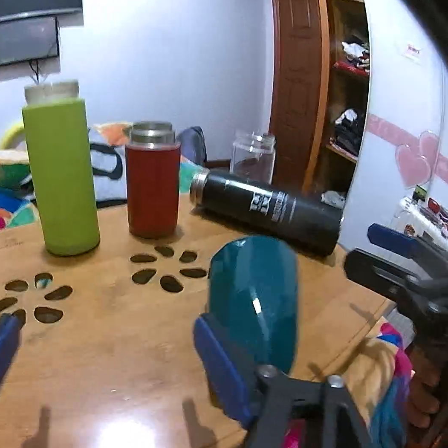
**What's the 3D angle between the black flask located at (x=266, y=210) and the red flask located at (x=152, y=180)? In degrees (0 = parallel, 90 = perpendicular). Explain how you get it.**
Ends: right (x=338, y=239); left (x=191, y=185)
Axis, left to right (right, down, forward): (0.93, 0.31, -0.20)
Other ends: upper (x=151, y=121); lower (x=151, y=240)
Other axis, lower to upper: (0.15, -0.89, -0.43)
Result: 87 degrees

